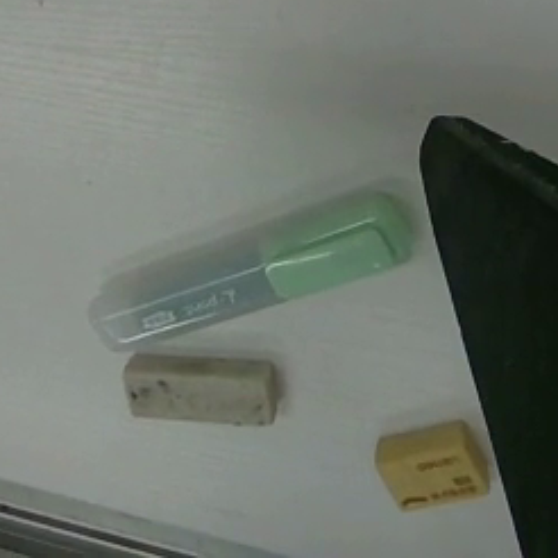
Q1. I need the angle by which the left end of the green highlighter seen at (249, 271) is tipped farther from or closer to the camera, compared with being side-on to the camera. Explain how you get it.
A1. Ends: left (92, 323); right (405, 218)
Axis, right to left (right, down, forward): x=-0.87, y=0.28, z=0.41
Result: farther by 27°

